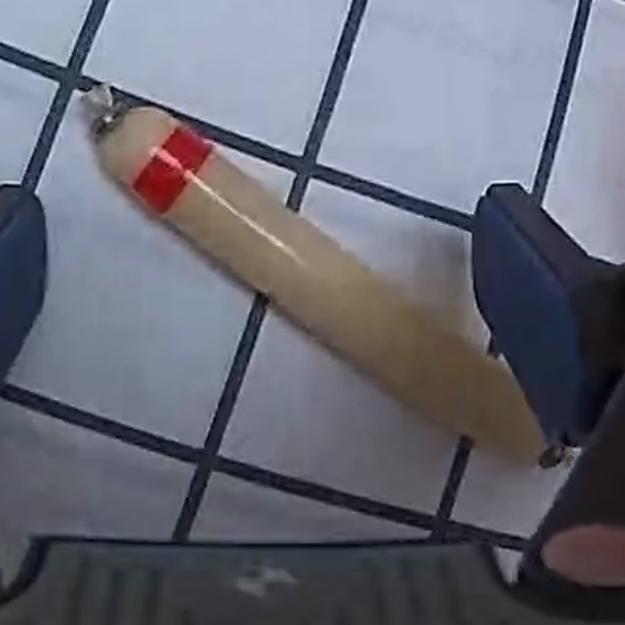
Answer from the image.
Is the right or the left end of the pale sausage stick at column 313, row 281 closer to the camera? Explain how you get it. Ends: right column 547, row 454; left column 84, row 98
Axis, left to right (right, down, forward): x=0.76, y=0.59, z=0.29
Result: Left
